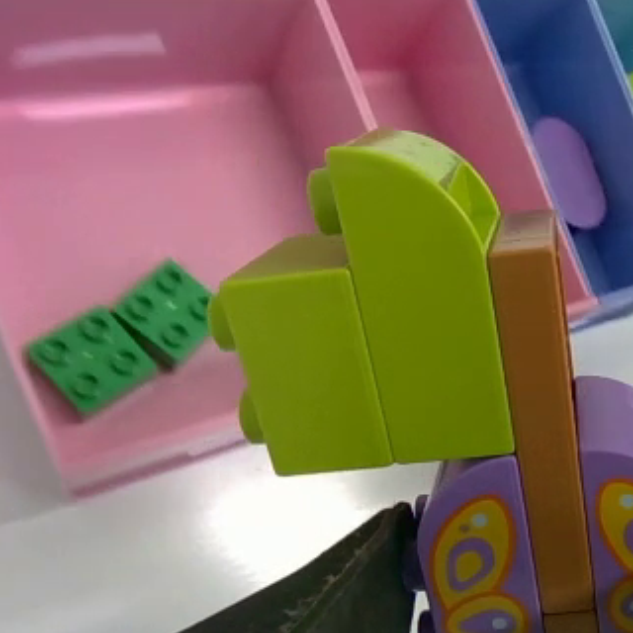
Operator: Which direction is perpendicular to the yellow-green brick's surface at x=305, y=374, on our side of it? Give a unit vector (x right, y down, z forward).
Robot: (-0.30, 0.29, -0.91)
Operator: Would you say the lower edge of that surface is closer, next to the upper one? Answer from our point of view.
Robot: no
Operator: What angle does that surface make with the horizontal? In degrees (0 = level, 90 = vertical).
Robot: 49 degrees
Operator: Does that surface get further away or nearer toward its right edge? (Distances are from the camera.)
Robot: nearer
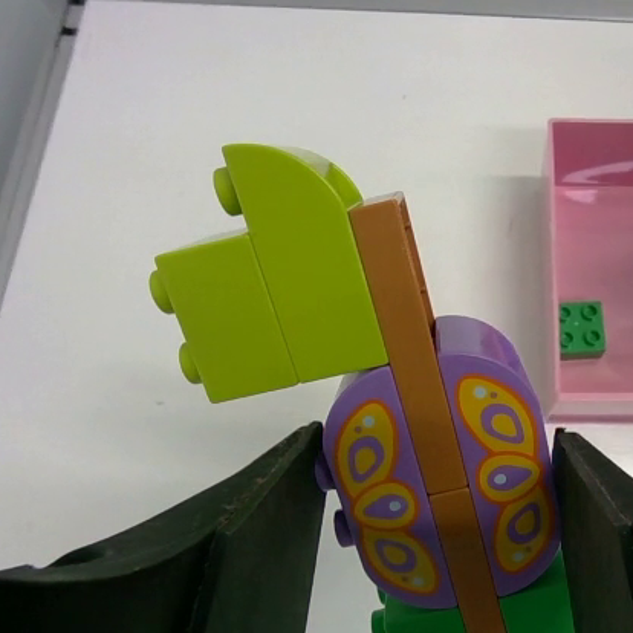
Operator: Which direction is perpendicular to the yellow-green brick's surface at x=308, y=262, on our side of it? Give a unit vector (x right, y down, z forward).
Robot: (-0.20, 0.24, -0.95)
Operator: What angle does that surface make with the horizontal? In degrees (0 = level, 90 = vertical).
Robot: 34 degrees
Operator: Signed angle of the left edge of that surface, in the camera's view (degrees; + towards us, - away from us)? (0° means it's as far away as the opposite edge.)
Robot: -13
